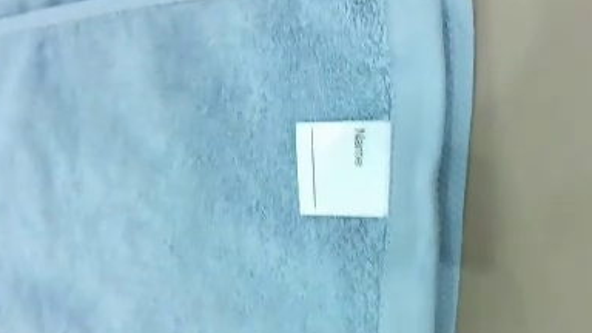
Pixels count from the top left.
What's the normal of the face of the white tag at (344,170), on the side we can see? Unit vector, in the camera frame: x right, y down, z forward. [-0.35, 0.16, -0.92]
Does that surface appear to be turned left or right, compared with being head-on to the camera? Left.
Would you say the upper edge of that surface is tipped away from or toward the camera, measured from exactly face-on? Toward the camera.
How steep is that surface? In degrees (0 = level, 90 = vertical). 0°.
